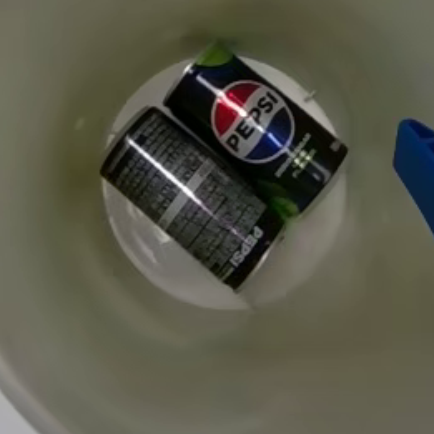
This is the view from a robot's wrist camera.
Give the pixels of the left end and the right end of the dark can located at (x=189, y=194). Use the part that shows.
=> (x=121, y=132) and (x=261, y=261)
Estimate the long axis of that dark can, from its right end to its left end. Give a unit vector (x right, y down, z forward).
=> x=-0.75, y=-0.66, z=-0.03
